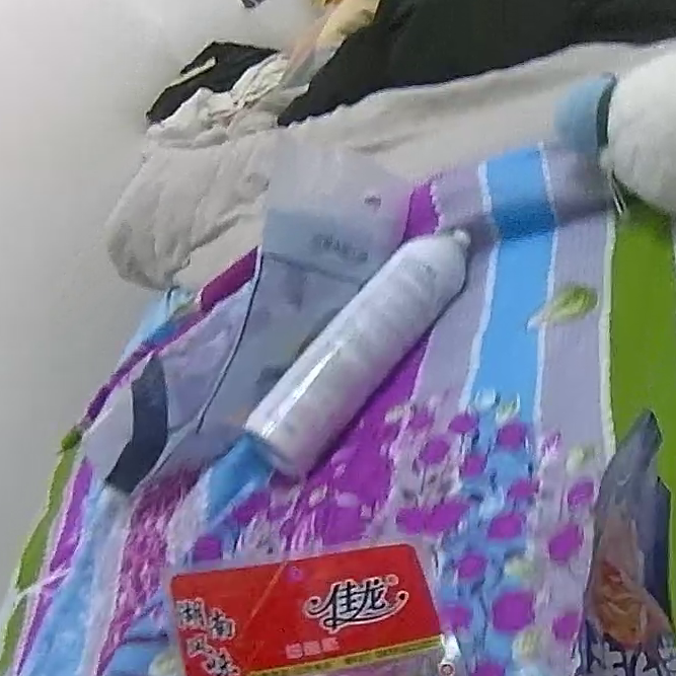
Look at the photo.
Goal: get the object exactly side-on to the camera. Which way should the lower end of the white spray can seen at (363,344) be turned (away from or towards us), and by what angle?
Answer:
turn it 23 degrees away from us
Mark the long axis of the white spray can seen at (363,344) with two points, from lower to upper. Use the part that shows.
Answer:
(267,459) and (465,233)
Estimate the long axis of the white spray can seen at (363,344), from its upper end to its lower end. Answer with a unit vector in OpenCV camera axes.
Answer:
(-0.62, 0.70, -0.37)
